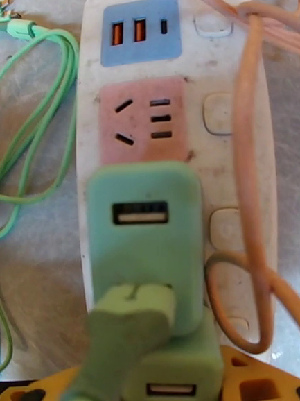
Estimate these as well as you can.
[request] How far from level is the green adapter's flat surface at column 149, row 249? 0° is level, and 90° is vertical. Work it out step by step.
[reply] Normal (right, down, forward): [0.02, -0.05, -1.00]
Up: [-0.19, 0.02, -0.98]
Result: 13°
